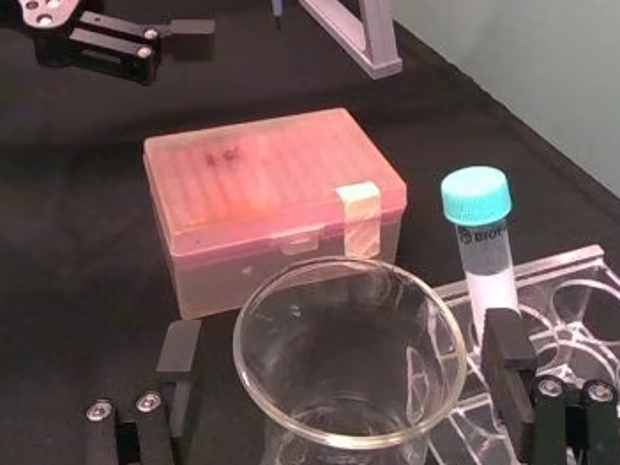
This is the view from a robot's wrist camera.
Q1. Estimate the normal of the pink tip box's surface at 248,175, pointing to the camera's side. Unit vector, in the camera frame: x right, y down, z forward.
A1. [0.06, -0.73, -0.68]

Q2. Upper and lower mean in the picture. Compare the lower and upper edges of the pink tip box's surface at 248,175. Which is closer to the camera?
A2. the lower edge

